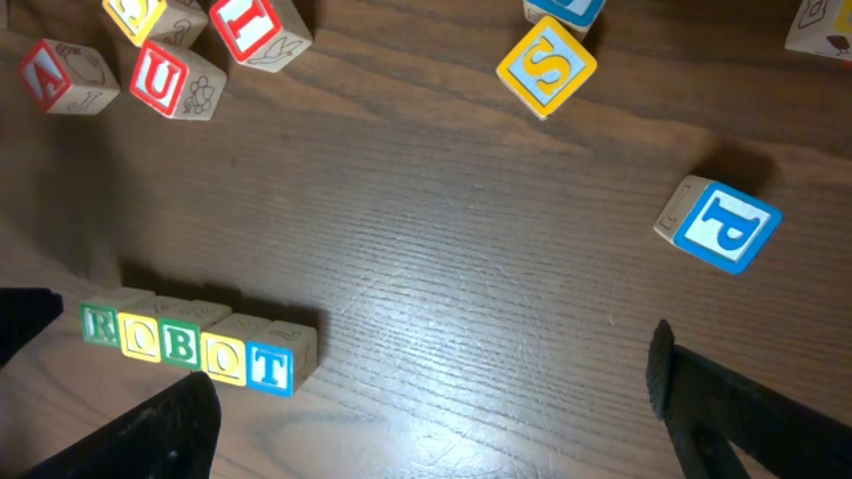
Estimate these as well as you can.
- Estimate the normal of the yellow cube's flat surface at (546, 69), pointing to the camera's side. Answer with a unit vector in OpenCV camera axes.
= [-0.22, 0.26, -0.94]
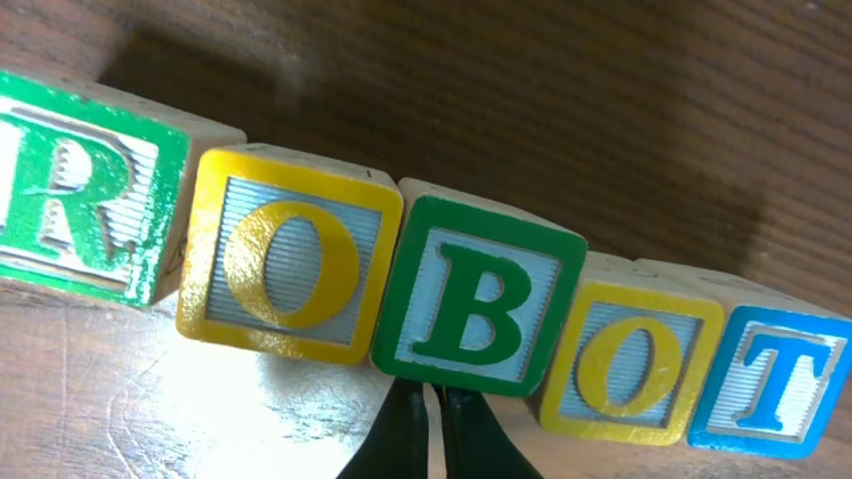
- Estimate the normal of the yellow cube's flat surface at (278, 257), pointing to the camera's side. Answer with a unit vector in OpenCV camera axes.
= [0.15, 0.22, -0.96]
